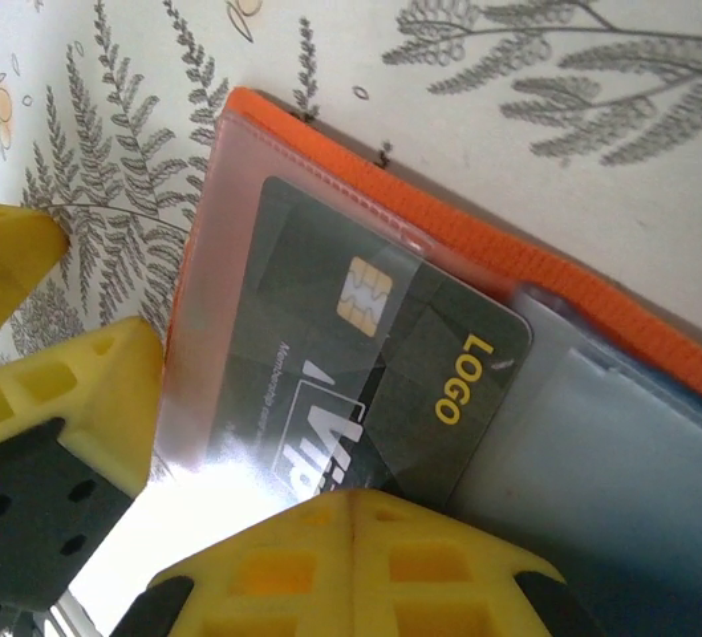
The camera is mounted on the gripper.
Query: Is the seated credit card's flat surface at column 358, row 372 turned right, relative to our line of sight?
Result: nope
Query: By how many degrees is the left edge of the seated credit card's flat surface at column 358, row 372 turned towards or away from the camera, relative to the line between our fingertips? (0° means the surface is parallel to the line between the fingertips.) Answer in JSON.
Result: {"direction": "away", "degrees": 39}
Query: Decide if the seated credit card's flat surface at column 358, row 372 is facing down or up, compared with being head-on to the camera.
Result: down
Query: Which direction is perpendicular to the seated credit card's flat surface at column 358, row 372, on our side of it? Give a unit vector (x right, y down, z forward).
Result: [-0.62, 0.20, -0.76]
